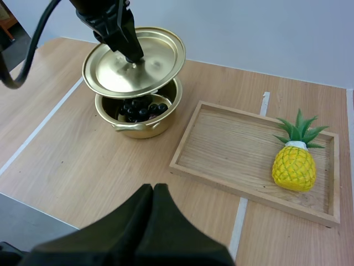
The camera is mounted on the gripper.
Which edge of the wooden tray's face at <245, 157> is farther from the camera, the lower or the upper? Upper.
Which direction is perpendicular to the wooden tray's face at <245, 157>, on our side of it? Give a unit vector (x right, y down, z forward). [-0.09, -0.56, -0.82]
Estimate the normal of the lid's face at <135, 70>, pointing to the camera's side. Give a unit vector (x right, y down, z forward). [-0.11, -0.49, -0.86]
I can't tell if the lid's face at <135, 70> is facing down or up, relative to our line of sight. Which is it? Up.
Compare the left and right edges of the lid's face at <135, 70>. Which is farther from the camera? Left.
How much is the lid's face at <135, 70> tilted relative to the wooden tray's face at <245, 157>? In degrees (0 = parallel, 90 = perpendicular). 5°.
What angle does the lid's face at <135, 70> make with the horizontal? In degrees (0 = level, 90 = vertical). 5°.
